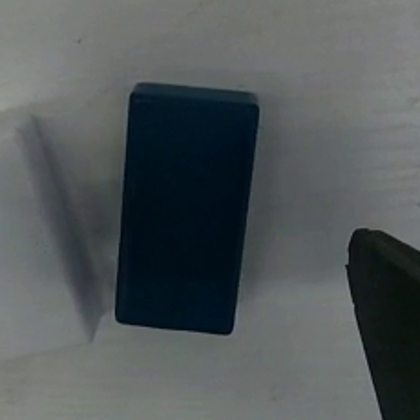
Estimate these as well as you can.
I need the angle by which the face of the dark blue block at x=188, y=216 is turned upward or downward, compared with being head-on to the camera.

down by 21°

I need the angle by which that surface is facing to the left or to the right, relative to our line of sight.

left by 2°

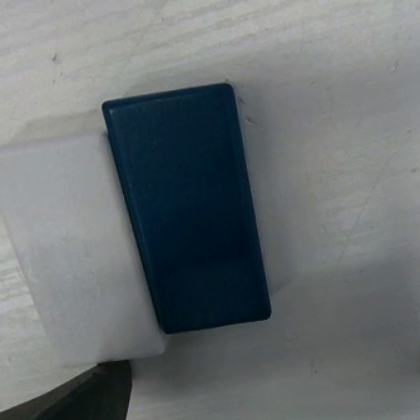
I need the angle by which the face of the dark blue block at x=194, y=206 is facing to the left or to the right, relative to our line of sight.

left by 7°

